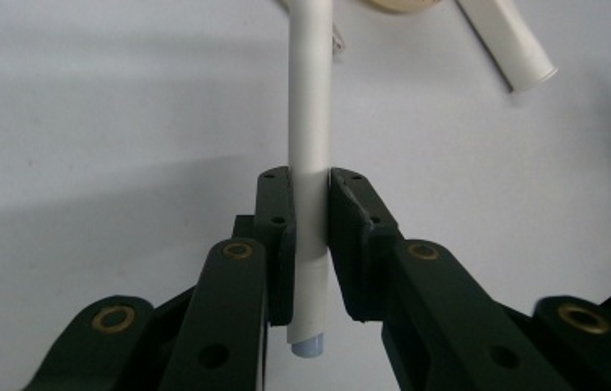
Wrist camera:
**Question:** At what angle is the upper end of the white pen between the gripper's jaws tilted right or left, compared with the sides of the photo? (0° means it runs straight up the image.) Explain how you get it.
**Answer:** Ends: upper [309, 0]; lower [310, 357]
Result: 0°.

